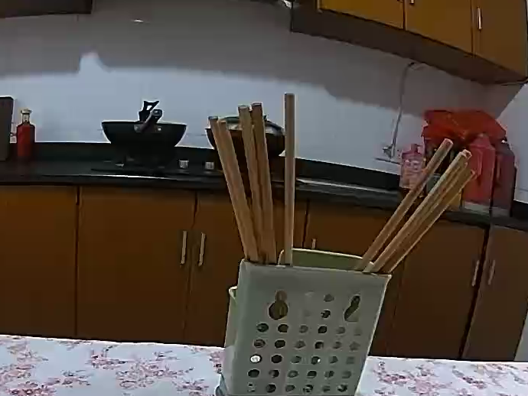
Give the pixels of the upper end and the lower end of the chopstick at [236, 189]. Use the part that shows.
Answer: [216, 116] and [254, 262]
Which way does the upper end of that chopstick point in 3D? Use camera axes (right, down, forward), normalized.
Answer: [-0.18, -0.86, -0.47]
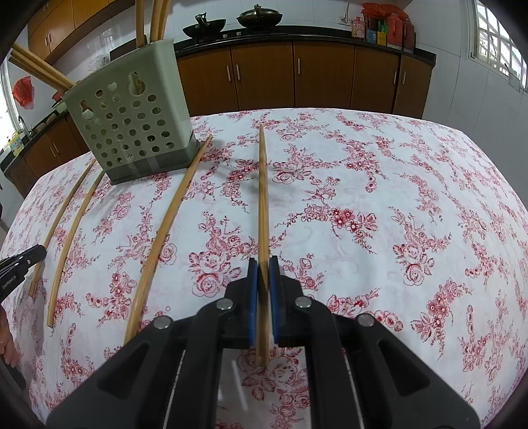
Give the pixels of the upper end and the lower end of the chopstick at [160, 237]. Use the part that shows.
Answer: [211, 135] and [128, 345]
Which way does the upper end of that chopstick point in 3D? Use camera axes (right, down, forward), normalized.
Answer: [0.09, -0.78, 0.62]
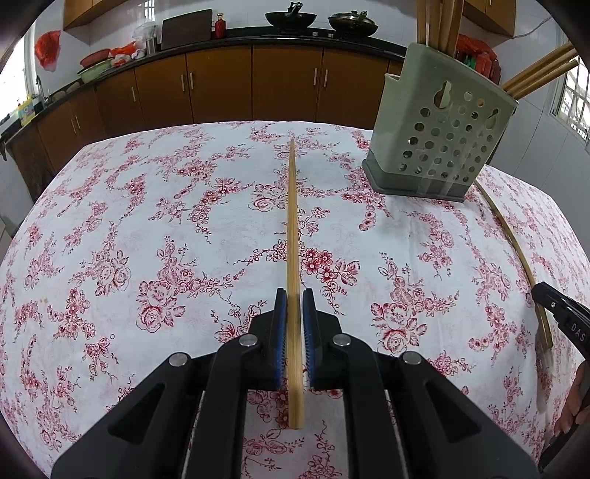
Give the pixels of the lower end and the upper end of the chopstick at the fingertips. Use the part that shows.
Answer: [296, 429] and [291, 139]
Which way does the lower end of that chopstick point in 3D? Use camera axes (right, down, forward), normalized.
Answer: [0.02, 0.78, -0.63]
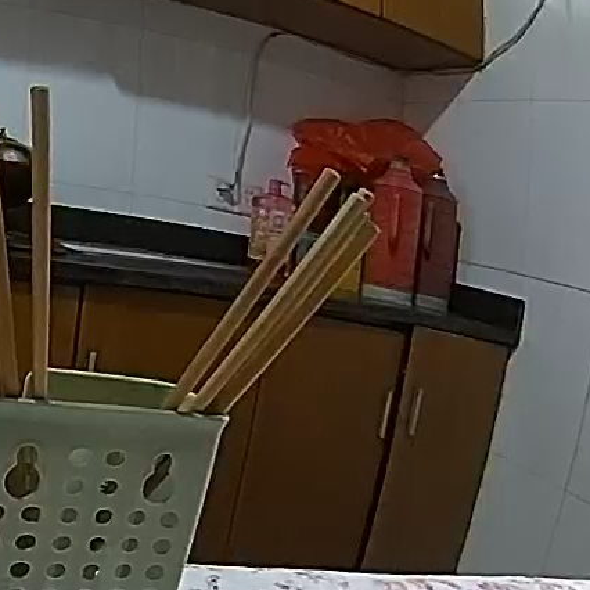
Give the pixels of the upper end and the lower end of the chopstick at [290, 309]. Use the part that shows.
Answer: [375, 200] and [200, 416]
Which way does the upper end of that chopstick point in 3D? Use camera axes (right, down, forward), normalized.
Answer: [0.64, -0.75, -0.15]
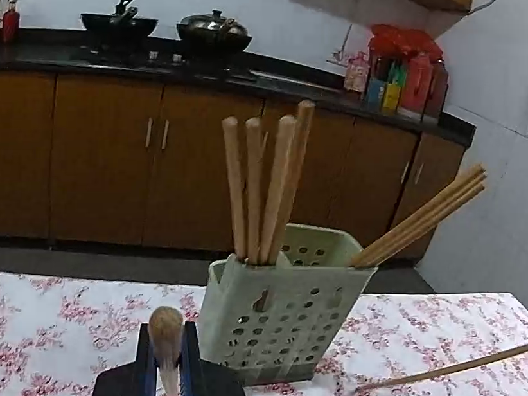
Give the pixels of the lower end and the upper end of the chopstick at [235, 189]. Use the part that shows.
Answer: [240, 261] and [229, 116]
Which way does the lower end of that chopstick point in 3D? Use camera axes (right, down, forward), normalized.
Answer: [0.00, 0.69, 0.72]
